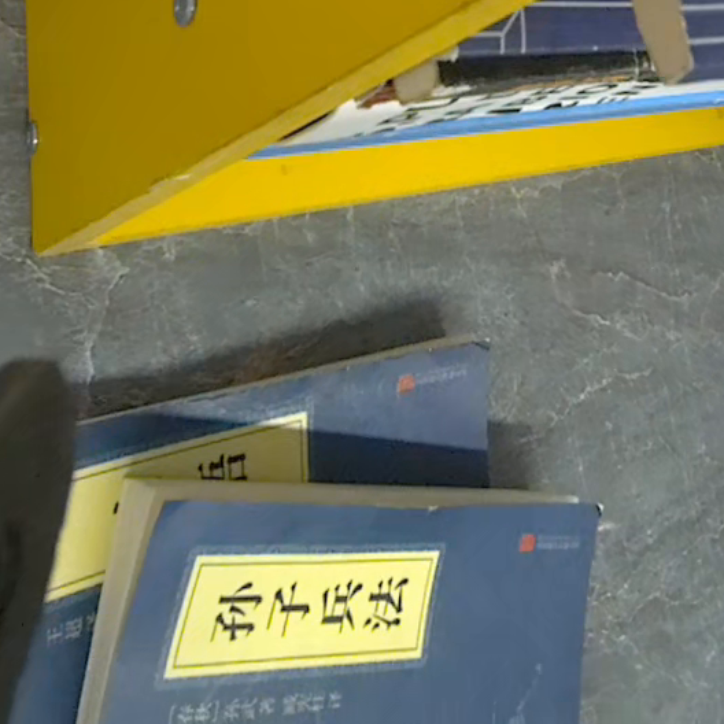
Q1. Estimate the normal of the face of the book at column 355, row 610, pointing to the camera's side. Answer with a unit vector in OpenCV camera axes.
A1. x=0.51, y=0.23, z=-0.83

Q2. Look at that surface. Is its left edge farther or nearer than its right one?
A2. nearer

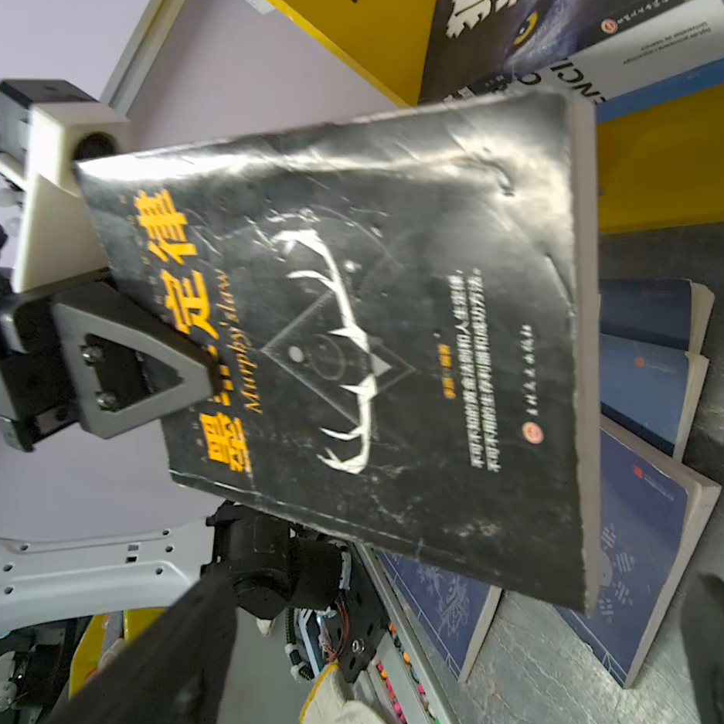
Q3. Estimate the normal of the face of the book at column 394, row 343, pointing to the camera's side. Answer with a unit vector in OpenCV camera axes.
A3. x=-0.59, y=0.37, z=-0.72

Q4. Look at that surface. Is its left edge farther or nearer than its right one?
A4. farther

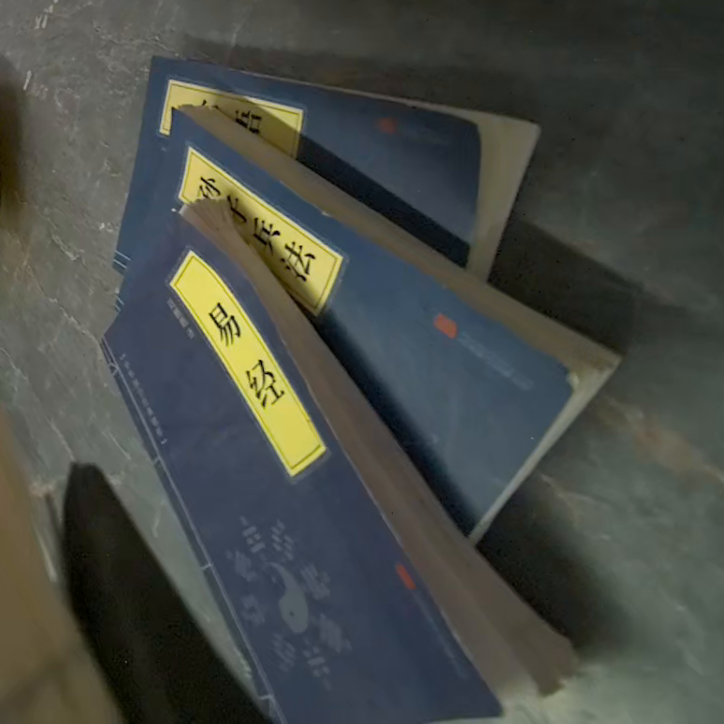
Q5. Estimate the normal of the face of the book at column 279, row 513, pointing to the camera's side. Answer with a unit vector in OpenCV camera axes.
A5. x=-0.62, y=0.24, z=-0.75

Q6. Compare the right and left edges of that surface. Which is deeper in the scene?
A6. left

